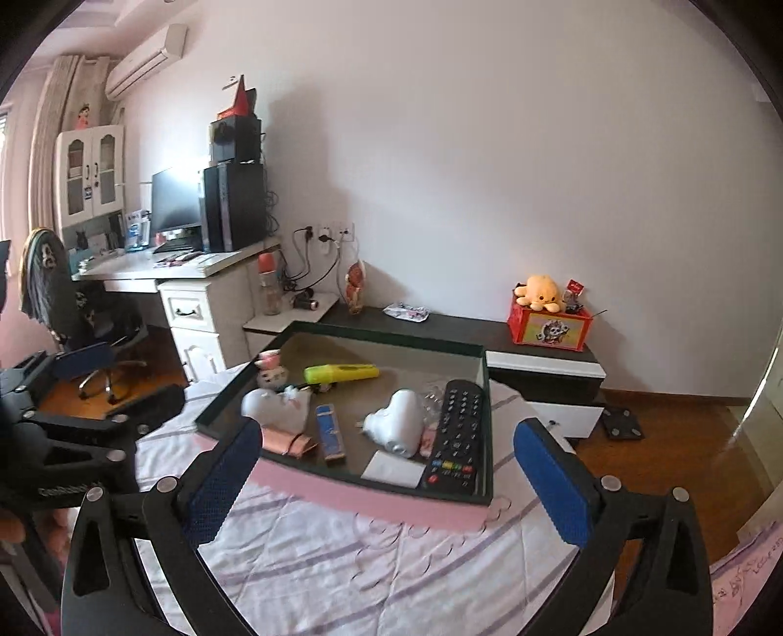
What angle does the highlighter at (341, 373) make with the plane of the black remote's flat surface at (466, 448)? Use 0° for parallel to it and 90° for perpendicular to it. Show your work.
Ends: left (304, 376); right (379, 369)
Axis, right to left (right, down, forward): [-0.81, -0.01, -0.59]
Other normal: [0.00, -0.88, -0.47]
Result: 17°.
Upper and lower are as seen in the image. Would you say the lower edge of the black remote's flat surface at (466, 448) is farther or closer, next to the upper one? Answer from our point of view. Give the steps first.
Normal (right, down, forward): [0.00, -0.88, -0.47]
Result: Closer.
